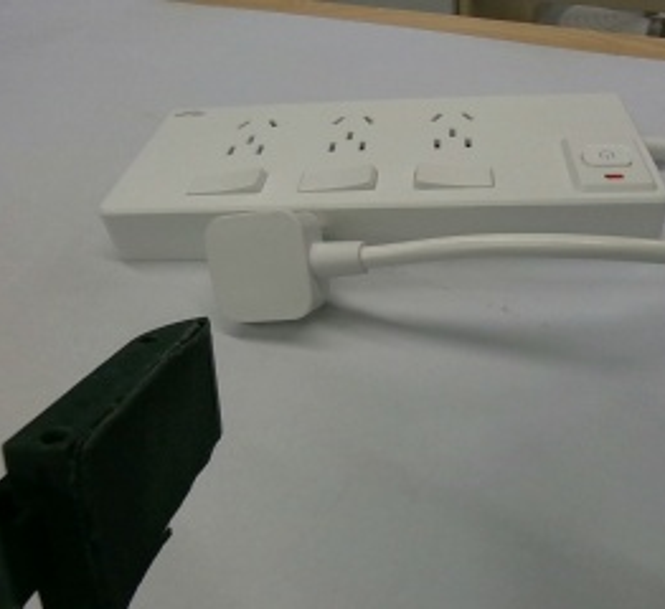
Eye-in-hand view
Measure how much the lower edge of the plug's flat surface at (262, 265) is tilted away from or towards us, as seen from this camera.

away from us by 10°

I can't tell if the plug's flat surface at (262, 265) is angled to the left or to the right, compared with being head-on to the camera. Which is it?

to the left

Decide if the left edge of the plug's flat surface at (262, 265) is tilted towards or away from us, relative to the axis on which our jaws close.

away from us

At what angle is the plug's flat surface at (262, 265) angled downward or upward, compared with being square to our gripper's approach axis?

upward by 5°

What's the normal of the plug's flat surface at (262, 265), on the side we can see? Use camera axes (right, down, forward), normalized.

x=-0.34, y=0.22, z=-0.91

